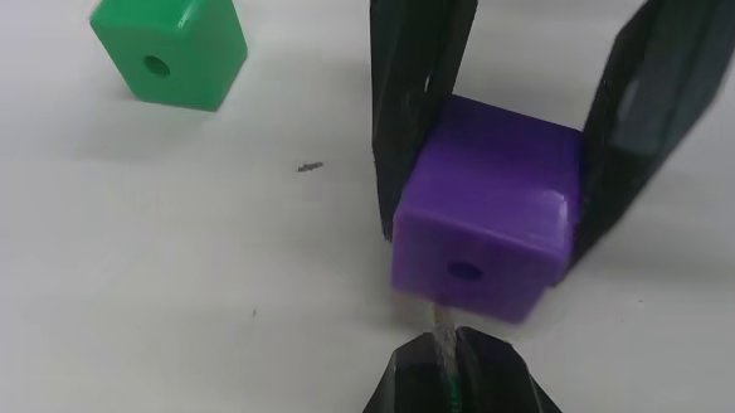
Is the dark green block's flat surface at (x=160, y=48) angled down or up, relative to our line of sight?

down

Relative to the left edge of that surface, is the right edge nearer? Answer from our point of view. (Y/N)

Y

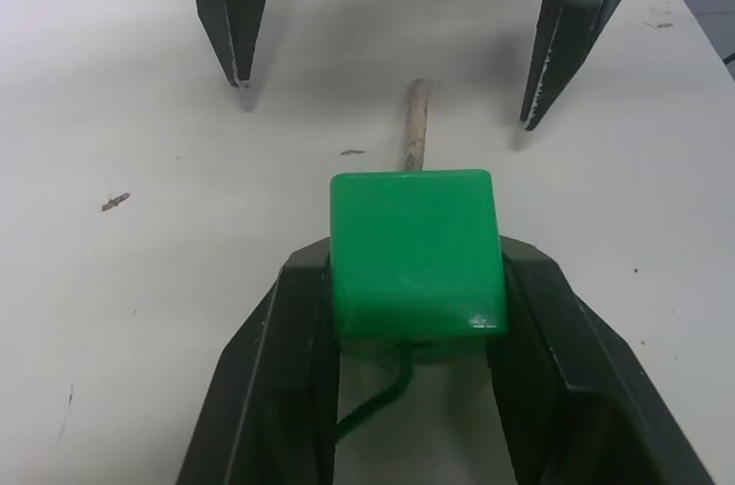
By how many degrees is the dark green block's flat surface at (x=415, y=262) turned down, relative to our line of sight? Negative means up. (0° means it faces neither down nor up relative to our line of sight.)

-18

